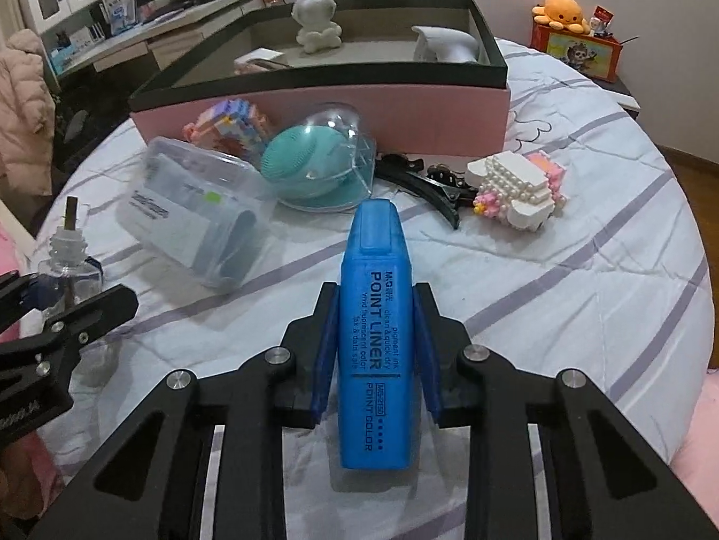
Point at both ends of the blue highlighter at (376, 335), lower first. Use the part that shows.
(377, 469) and (374, 199)
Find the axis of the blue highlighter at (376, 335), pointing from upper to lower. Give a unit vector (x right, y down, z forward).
(-0.02, 0.86, -0.51)
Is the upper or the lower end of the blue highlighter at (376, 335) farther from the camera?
upper
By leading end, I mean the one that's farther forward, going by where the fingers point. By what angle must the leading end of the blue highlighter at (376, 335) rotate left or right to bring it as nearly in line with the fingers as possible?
0°
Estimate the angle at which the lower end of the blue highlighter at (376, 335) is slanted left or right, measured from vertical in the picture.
right by 1°
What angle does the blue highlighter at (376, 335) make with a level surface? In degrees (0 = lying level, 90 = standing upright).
2°
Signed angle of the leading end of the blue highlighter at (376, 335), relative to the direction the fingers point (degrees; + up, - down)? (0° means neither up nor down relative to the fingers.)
35
